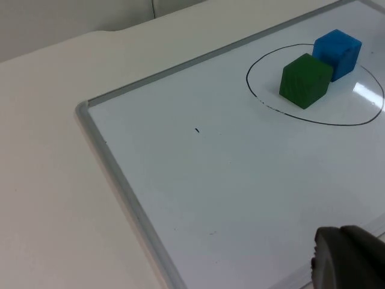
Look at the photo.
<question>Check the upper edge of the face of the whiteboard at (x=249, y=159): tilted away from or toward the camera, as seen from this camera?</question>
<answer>Away from the camera</answer>
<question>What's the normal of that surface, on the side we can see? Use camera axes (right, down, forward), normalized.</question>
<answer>x=-0.07, y=-0.67, z=-0.74</answer>
